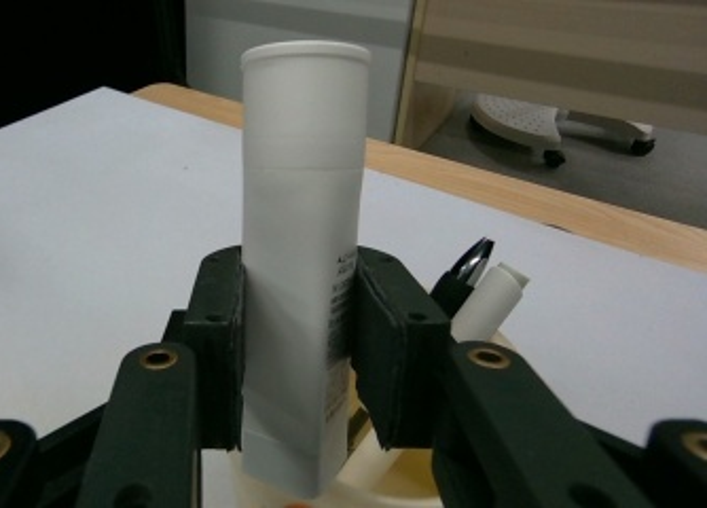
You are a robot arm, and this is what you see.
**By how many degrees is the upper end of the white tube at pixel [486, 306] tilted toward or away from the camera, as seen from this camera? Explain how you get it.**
Ends: upper [515, 270]; lower [458, 341]
Axis, lower to upper (right, down, forward): [0.57, -0.82, -0.10]
Result: 2 deg toward the camera

